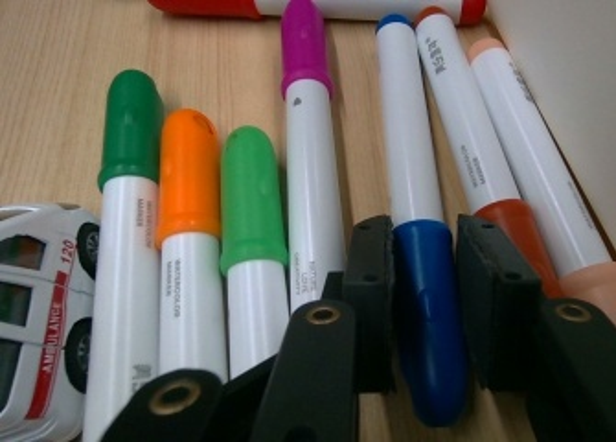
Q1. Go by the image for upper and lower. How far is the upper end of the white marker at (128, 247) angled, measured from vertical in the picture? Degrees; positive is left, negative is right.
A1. -2

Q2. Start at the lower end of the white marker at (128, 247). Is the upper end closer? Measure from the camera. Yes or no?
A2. no

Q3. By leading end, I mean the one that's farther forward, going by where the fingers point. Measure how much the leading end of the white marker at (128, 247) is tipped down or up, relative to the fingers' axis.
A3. up by 45 deg

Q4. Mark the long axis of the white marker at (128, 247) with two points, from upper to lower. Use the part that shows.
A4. (133, 70) and (123, 434)

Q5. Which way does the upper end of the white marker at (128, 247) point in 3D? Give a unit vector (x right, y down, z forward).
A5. [-0.17, -0.86, 0.47]

